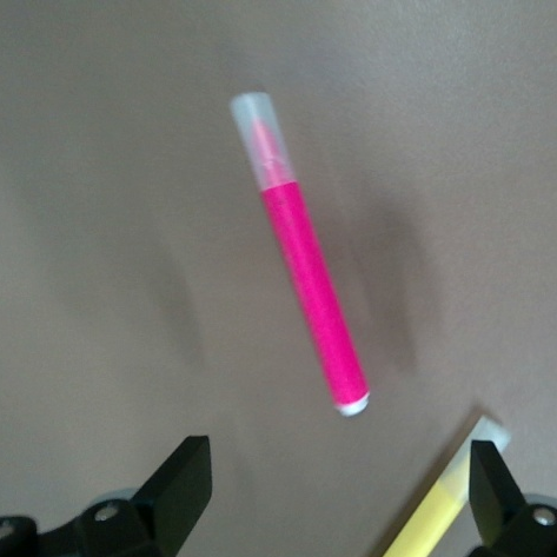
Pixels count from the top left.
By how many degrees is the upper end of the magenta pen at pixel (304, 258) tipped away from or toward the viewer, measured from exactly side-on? 2 degrees away.
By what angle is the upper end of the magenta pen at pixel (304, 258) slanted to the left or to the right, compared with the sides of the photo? 20 degrees left.
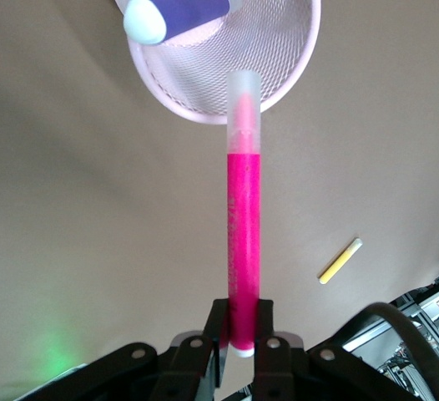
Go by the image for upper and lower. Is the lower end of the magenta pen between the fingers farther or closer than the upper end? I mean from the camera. Farther.
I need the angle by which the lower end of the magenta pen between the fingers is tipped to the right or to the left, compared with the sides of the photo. 0 degrees.
